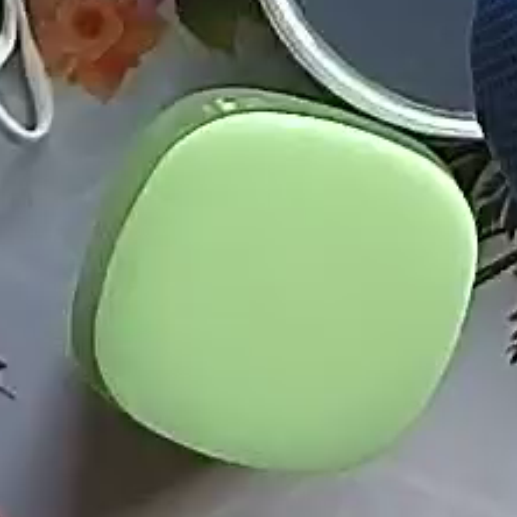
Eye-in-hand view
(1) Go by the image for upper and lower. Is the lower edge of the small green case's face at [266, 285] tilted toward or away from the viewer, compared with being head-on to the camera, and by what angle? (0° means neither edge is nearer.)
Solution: 6 degrees away from the viewer
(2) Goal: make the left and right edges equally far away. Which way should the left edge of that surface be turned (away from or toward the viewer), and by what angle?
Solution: Turn it 5 degrees away from the viewer
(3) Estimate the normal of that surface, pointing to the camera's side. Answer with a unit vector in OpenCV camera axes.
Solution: [0.07, 0.08, -0.99]
